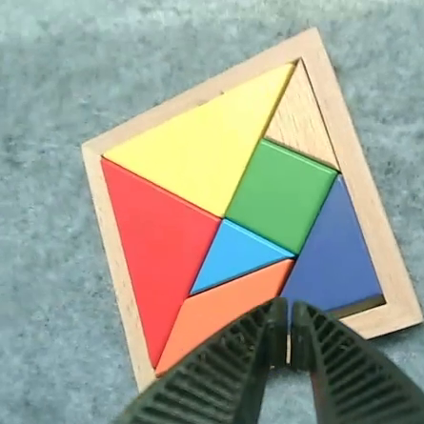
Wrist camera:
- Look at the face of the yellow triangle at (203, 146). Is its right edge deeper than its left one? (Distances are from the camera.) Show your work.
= Normal (right, down, forward): x=-0.49, y=-0.14, z=-0.86
Result: Nope.
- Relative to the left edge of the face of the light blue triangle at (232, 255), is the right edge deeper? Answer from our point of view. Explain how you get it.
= Normal (right, down, forward): x=-0.50, y=-0.12, z=-0.86
Result: Nope.
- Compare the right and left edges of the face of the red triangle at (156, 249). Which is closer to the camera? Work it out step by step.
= Normal (right, down, forward): x=-0.50, y=-0.12, z=-0.86
Result: The right edge.
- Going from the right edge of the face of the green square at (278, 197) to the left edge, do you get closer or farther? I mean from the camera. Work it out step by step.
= Normal (right, down, forward): x=-0.49, y=-0.13, z=-0.86
Result: Farther.
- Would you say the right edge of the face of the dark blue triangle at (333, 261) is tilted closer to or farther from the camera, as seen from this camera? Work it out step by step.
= Normal (right, down, forward): x=-0.49, y=-0.14, z=-0.86
Result: Closer to the camera.
